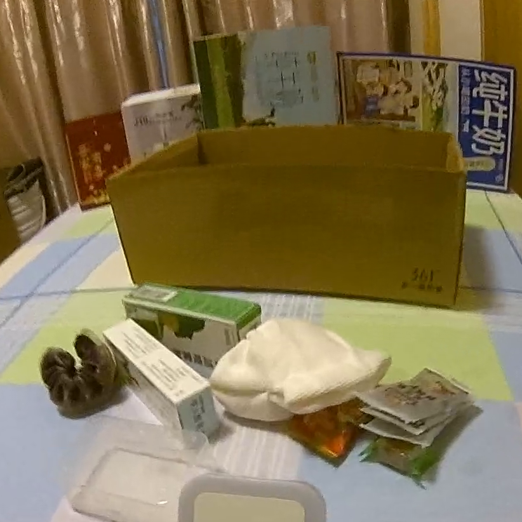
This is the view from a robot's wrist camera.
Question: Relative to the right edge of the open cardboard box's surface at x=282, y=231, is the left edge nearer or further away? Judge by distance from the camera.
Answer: further away

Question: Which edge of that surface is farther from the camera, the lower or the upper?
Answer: the lower edge

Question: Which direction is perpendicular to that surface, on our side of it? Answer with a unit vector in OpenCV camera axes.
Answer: [-0.30, 0.45, -0.84]

